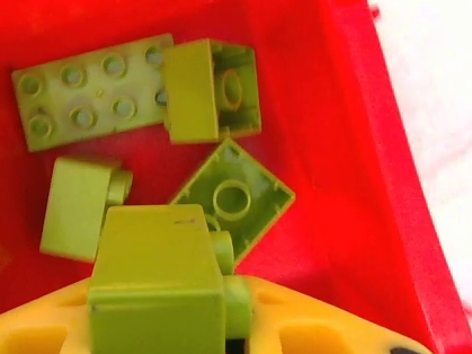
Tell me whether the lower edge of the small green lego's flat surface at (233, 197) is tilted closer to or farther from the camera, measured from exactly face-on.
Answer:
Farther
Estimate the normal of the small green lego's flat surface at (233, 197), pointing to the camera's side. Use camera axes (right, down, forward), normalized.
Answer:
x=0.11, y=0.19, z=-0.98
